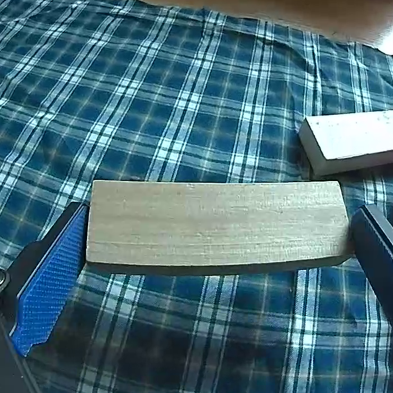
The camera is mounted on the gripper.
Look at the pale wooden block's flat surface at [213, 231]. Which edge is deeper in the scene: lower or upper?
upper
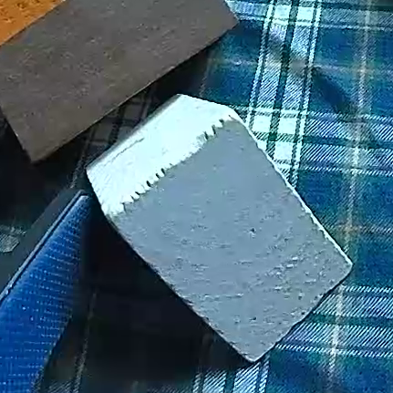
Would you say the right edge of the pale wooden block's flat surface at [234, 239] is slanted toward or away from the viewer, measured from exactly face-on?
away
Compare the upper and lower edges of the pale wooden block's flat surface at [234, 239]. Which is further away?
lower
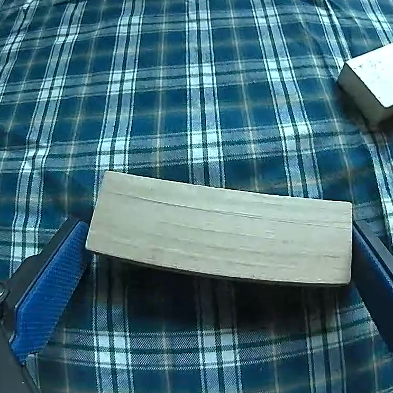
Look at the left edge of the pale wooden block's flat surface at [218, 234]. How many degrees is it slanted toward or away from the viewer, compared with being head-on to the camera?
0 degrees
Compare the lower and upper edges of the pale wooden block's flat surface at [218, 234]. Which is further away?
upper
